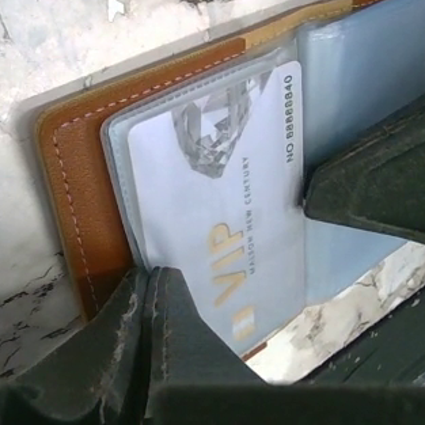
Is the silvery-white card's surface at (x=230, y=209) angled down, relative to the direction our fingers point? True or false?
false
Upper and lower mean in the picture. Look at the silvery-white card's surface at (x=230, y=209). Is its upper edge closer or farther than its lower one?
closer
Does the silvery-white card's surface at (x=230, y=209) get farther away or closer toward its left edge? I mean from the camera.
closer
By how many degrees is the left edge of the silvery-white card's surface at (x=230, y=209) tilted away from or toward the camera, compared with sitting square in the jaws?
38 degrees toward
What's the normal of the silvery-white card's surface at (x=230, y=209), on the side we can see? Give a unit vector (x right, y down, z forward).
[0.66, 0.32, -0.68]
